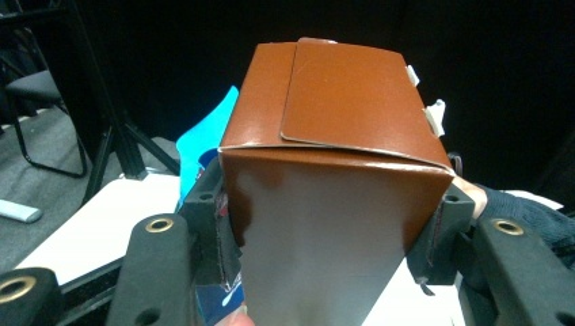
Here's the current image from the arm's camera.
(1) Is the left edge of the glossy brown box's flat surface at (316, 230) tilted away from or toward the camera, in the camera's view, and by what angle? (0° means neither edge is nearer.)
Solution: 1° away
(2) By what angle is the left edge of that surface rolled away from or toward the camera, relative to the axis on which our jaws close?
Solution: 4° away
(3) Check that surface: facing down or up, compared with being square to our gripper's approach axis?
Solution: down
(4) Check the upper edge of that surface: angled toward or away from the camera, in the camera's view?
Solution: toward
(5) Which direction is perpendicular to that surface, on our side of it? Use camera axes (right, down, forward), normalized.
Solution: (-0.08, 0.62, -0.78)
